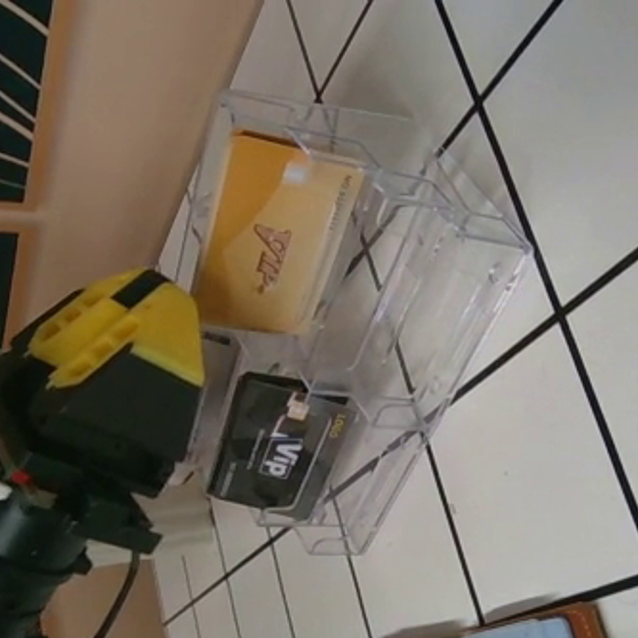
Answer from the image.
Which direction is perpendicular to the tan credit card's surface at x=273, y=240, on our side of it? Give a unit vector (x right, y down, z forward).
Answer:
[0.08, 0.59, -0.81]
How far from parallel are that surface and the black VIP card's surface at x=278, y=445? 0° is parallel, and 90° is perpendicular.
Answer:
7°
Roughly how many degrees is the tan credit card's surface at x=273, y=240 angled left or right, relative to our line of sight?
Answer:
right by 2°
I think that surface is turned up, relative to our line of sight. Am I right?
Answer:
no
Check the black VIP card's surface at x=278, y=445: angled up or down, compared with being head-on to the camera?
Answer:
down
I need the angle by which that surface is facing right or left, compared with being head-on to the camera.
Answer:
left by 5°
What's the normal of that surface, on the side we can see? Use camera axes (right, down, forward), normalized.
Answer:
[-0.03, 0.54, -0.84]
